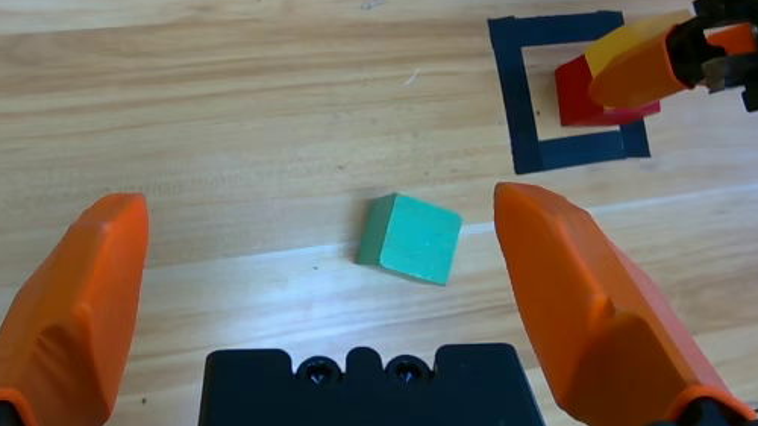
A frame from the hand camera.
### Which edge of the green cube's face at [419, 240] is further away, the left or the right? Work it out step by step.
Normal (right, down, forward): [0.33, -0.08, -0.94]
Result: Right

